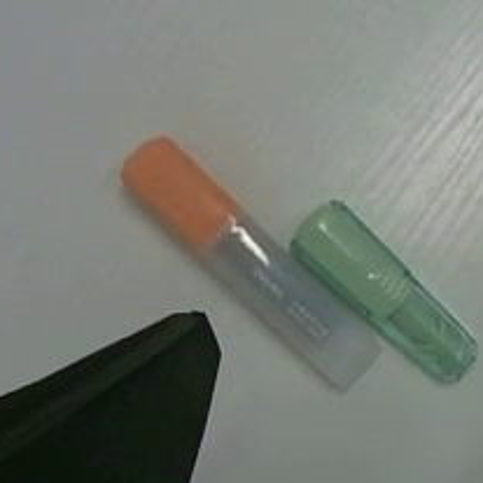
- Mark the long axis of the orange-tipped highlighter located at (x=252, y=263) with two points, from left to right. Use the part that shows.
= (x=135, y=151) and (x=364, y=370)
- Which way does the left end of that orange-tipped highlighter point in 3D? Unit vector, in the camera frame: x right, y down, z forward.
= (-0.71, -0.71, 0.00)
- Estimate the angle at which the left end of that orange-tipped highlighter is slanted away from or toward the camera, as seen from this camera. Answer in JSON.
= {"direction": "toward", "degrees": 1}
